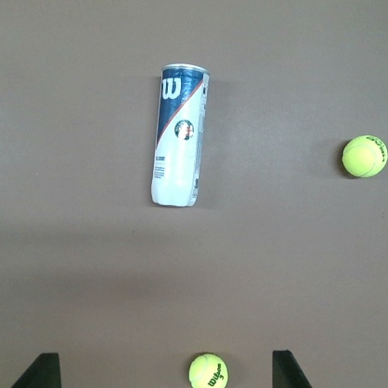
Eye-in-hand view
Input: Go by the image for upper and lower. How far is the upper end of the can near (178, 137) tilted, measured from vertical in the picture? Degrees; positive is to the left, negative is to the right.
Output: -5
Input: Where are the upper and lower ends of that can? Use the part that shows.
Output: (185, 63) and (172, 206)
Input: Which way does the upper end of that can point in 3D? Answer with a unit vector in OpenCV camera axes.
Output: x=0.10, y=-0.99, z=-0.09
